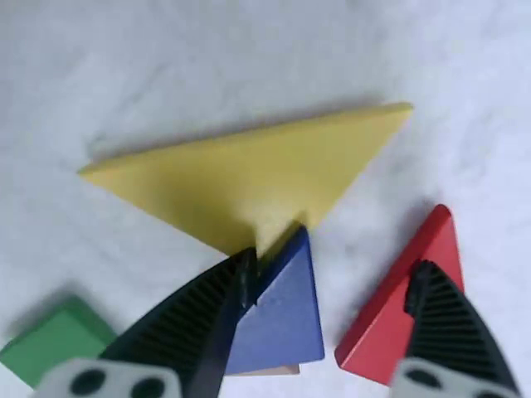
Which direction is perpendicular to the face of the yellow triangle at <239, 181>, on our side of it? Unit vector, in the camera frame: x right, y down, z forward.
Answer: (0.01, 0.41, -0.91)
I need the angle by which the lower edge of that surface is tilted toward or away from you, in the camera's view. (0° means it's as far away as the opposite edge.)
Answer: Away from me by 22°.
